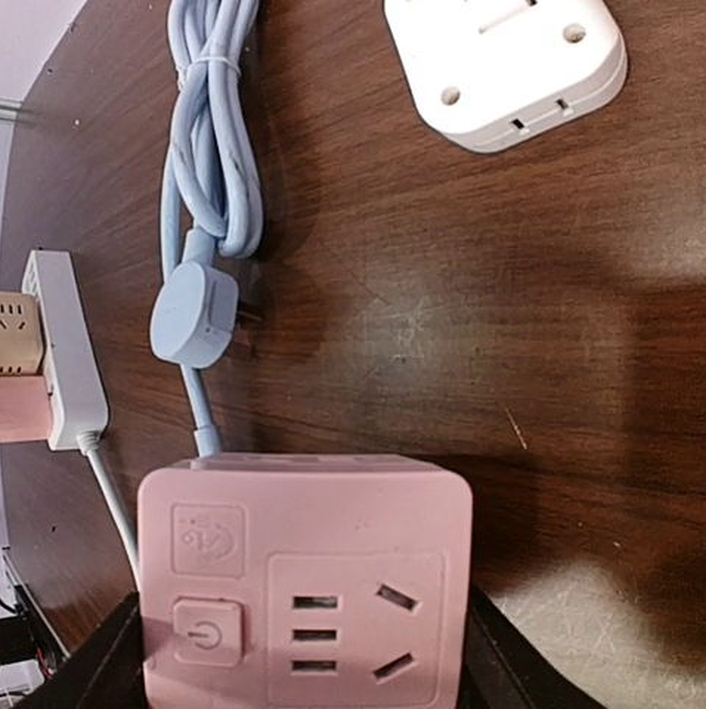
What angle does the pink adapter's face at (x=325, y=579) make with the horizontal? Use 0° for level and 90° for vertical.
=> 45 deg
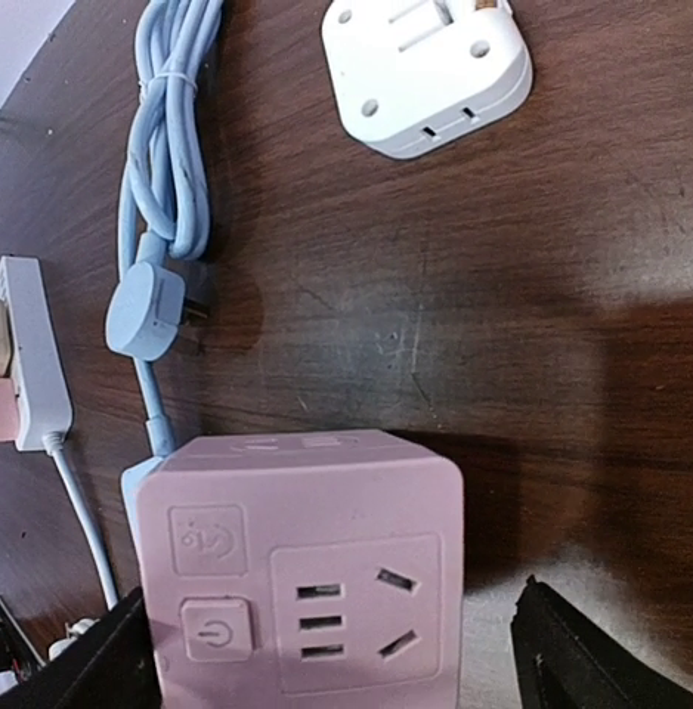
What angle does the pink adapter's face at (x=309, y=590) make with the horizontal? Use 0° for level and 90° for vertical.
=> 46 deg
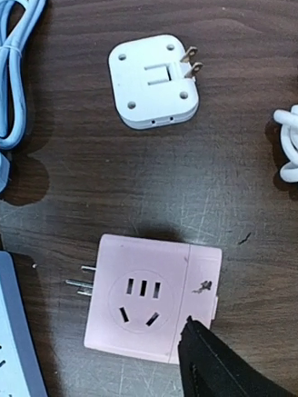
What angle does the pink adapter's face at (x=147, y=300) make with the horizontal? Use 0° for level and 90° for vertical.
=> 0 deg
